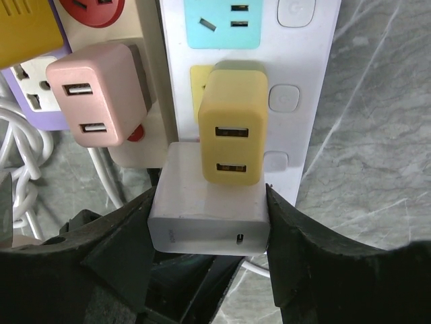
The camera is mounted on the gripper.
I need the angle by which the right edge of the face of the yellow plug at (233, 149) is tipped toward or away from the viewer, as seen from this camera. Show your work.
Normal (right, down, forward): [-0.15, 0.56, -0.82]
Result: toward the viewer by 6°
